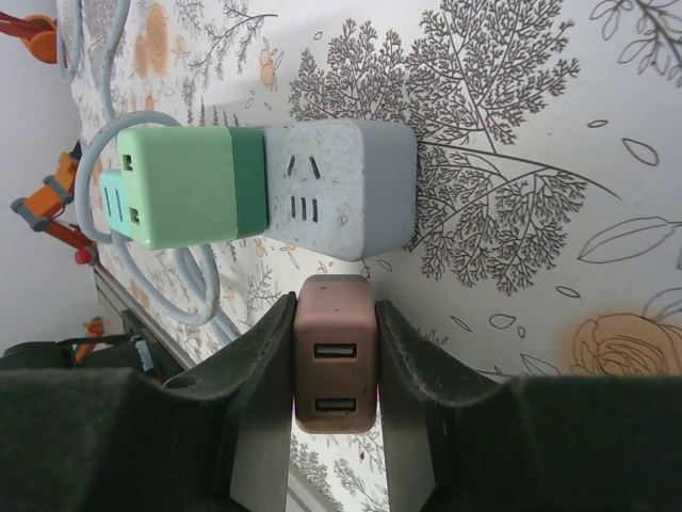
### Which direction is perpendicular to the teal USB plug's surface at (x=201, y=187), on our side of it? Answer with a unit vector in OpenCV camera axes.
[0.62, 0.21, -0.76]

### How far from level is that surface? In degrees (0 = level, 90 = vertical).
88°

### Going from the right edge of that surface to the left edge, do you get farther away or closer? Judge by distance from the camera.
closer

